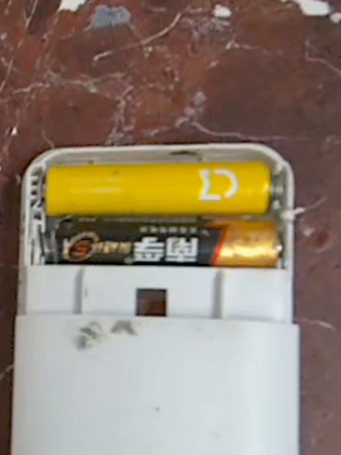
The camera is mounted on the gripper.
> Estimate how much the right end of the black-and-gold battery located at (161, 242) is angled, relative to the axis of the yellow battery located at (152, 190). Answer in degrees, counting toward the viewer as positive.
-2
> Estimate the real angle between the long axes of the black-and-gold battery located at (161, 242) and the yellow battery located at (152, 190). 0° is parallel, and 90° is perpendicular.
2 degrees
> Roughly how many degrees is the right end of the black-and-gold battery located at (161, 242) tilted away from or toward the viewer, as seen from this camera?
Away from the viewer by 6 degrees
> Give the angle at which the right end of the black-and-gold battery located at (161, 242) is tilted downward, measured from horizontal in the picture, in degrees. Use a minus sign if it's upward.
0
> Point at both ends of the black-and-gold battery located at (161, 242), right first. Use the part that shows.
(281, 243) and (52, 242)
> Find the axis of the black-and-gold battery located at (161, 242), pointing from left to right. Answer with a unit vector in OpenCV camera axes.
x=0.99, y=0.01, z=0.12
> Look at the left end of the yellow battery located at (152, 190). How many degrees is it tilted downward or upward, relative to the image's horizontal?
Downward by 2 degrees
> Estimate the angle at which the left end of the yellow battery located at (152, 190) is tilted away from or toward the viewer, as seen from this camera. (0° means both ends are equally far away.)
Toward the viewer by 4 degrees
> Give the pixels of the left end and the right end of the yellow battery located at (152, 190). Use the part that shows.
(44, 194) and (272, 187)
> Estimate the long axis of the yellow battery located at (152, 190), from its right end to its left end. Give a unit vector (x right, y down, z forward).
x=-1.00, y=0.00, z=-0.08
